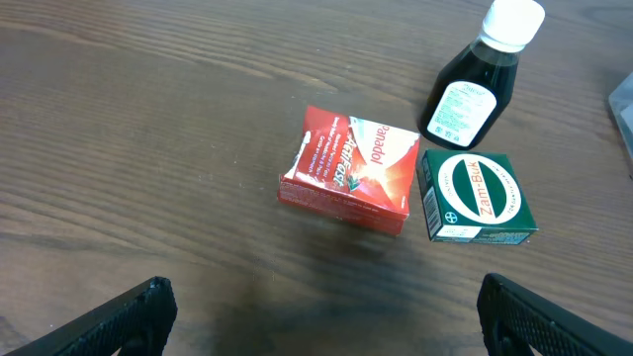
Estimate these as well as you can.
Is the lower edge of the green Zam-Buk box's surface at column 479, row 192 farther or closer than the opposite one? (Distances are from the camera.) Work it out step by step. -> Normal (right, down, forward): [0.03, -0.54, -0.84]
Result: closer
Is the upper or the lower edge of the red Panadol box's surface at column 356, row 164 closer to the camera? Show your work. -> Normal (right, down, forward): [0.09, -0.48, -0.88]
Result: the lower edge
